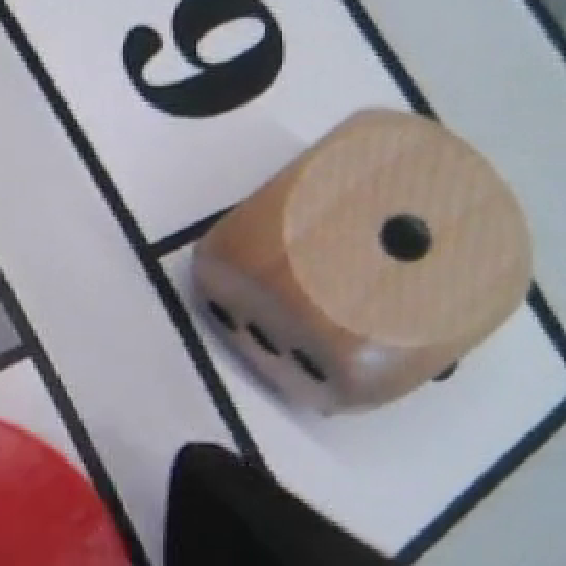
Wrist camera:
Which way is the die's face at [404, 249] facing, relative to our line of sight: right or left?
Right
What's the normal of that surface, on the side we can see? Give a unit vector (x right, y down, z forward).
x=0.29, y=-0.19, z=-0.94
